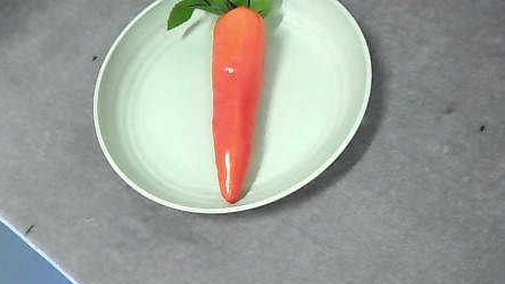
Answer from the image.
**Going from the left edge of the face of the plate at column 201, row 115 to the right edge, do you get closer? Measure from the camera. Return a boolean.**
True

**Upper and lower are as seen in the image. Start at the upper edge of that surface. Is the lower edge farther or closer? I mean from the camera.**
Closer.

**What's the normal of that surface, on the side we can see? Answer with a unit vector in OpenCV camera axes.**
(-0.11, -0.51, -0.86)

